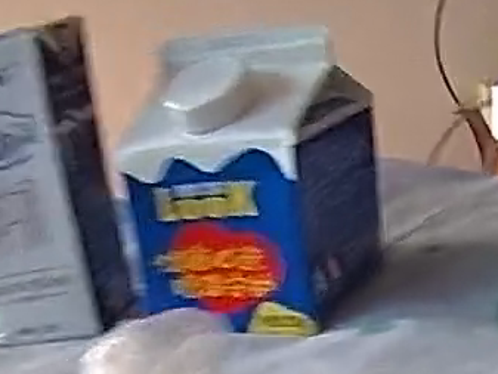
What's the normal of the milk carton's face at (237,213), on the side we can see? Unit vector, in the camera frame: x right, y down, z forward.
x=-0.45, y=0.26, z=-0.85
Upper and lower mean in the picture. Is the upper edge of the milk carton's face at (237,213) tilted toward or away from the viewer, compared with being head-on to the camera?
toward
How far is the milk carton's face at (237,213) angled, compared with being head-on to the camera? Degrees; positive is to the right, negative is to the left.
-29
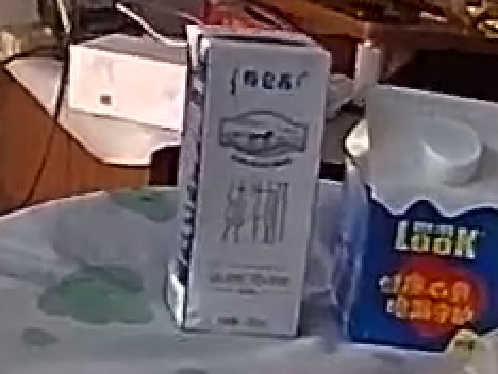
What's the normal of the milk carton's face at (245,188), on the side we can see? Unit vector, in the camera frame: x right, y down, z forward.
x=0.22, y=0.30, z=-0.93
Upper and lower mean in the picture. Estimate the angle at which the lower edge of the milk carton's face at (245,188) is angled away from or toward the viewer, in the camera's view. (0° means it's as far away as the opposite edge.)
18 deg away
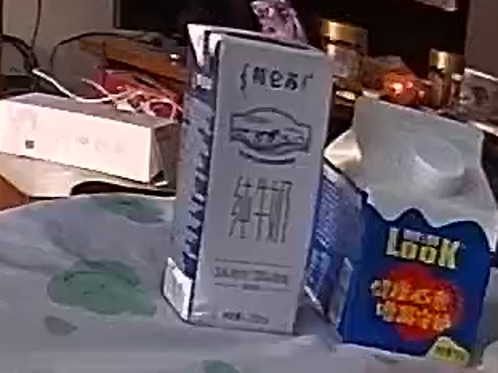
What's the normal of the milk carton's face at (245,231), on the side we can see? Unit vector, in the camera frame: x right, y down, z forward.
x=0.37, y=0.27, z=-0.89
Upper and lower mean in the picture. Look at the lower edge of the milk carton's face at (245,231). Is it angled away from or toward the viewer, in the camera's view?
away
